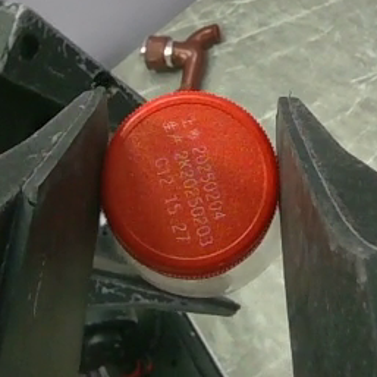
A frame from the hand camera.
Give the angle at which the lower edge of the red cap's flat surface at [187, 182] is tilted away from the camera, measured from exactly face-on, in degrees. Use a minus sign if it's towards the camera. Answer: -8
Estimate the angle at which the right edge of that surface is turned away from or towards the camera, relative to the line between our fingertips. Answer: 0°.
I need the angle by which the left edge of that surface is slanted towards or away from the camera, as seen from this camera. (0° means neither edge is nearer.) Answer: 3° away from the camera.
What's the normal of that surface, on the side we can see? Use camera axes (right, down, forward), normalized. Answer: (-0.05, -0.12, -0.99)
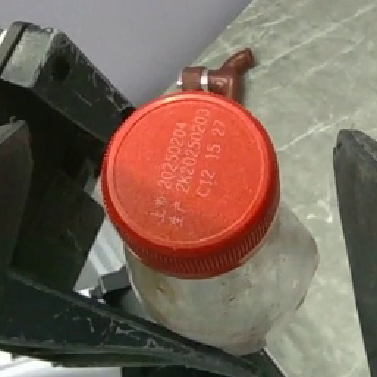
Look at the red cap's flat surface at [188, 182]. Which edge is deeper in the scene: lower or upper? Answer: The upper edge.
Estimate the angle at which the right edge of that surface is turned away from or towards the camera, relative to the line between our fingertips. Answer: 9° towards the camera.
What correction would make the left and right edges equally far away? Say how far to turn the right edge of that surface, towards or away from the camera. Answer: Turn it 12° away from the camera.
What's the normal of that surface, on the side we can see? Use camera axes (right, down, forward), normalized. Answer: (-0.19, -0.31, -0.93)
